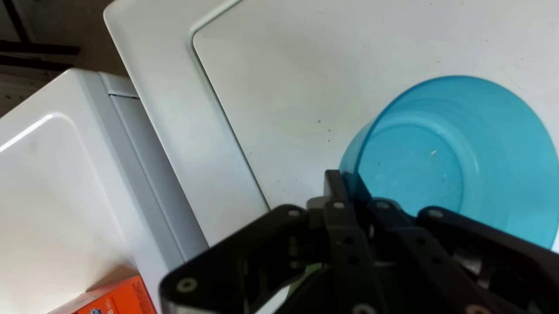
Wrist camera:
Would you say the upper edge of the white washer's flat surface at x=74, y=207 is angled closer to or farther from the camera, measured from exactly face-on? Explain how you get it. Normal (right, down, forward): x=-0.29, y=0.07, z=-0.96
Result: closer
